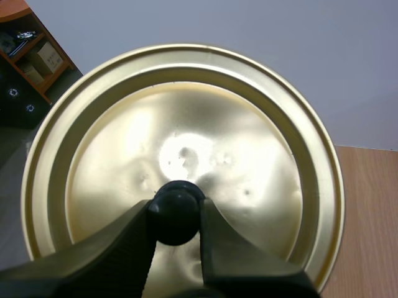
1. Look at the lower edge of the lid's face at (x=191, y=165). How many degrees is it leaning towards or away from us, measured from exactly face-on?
3° towards us
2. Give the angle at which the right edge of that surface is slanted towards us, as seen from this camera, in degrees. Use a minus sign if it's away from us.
4
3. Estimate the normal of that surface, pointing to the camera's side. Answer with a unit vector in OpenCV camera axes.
x=-0.03, y=-0.12, z=-0.99
